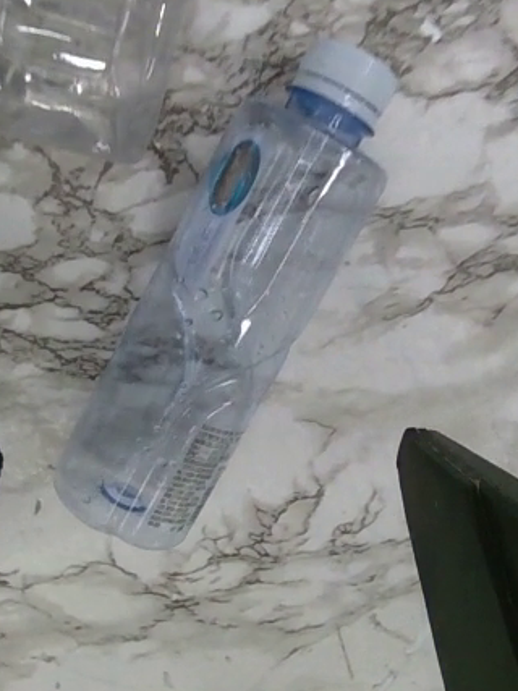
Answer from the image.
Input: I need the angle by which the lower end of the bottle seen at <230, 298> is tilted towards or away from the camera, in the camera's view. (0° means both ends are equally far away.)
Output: away by 1°
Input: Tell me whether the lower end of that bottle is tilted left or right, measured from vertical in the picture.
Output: left
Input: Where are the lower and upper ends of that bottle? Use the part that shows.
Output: <101, 531> and <366, 53>
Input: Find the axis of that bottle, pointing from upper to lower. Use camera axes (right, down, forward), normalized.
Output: x=-0.49, y=0.87, z=0.06
